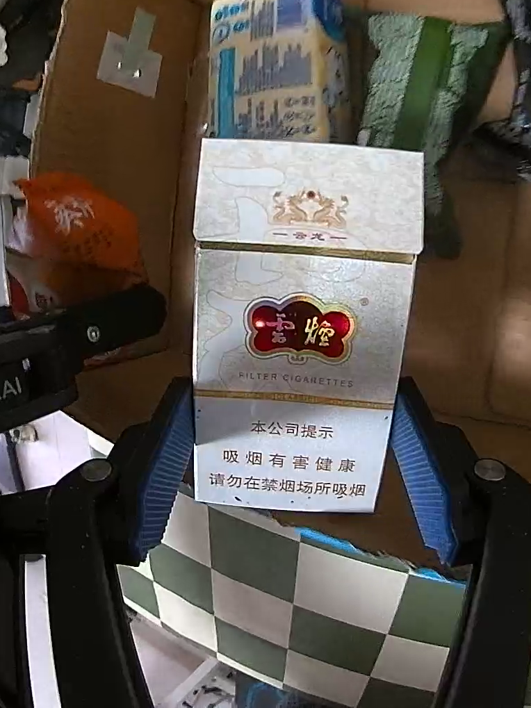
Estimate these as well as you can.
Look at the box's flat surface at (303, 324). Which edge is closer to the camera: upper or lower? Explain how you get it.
Normal (right, down, forward): (-0.07, 0.31, -0.95)
Result: upper

